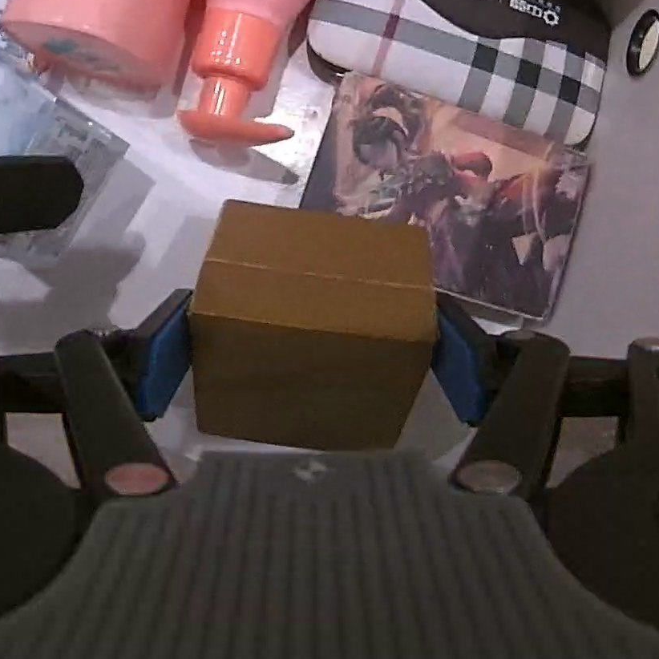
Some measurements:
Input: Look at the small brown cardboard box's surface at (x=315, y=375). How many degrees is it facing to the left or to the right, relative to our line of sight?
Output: left by 7 degrees
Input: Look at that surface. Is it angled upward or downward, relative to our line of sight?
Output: down
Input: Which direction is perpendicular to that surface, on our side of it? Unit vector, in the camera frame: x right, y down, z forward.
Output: (-0.06, 0.70, -0.71)
